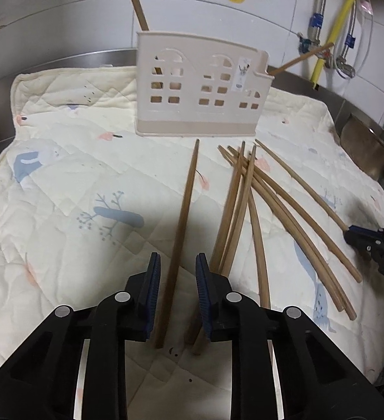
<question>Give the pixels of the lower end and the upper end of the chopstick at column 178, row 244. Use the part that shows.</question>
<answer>column 157, row 348 and column 197, row 139</answer>
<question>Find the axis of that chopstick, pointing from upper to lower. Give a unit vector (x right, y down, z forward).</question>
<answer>x=-0.12, y=0.76, z=-0.64</answer>
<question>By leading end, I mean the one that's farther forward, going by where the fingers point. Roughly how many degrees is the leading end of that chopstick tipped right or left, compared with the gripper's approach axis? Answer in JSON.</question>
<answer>{"direction": "right", "degrees": 11}</answer>
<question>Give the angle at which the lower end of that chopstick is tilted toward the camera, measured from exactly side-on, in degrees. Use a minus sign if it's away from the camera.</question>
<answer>41</answer>
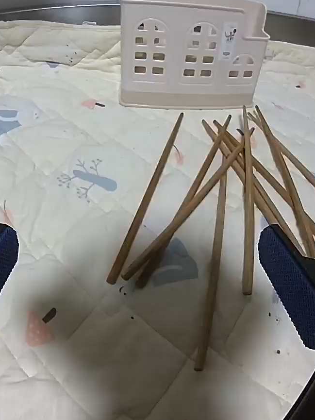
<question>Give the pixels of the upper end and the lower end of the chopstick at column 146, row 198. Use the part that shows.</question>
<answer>column 182, row 112 and column 109, row 283</answer>
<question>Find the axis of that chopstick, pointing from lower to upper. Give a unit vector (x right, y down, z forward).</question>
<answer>x=0.28, y=-0.75, z=0.60</answer>
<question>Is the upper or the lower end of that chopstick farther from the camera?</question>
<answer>Upper.</answer>
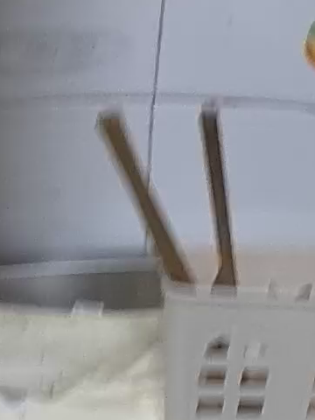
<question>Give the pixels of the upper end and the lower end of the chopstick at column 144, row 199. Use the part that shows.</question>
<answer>column 104, row 112 and column 185, row 286</answer>
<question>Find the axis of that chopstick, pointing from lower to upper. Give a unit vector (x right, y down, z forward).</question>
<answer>x=-0.33, y=-0.71, z=-0.62</answer>
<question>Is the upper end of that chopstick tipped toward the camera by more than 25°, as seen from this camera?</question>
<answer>Yes.</answer>
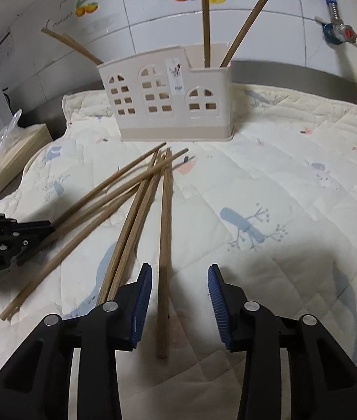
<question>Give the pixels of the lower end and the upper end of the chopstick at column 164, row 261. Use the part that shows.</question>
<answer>column 162, row 358 and column 168, row 164</answer>
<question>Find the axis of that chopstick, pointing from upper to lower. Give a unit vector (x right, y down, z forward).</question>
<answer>x=0.01, y=0.72, z=-0.70</answer>
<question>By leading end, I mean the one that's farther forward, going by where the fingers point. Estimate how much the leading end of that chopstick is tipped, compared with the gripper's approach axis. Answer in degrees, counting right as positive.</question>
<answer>0</answer>
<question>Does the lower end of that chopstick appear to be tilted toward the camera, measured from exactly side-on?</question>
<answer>Yes.</answer>
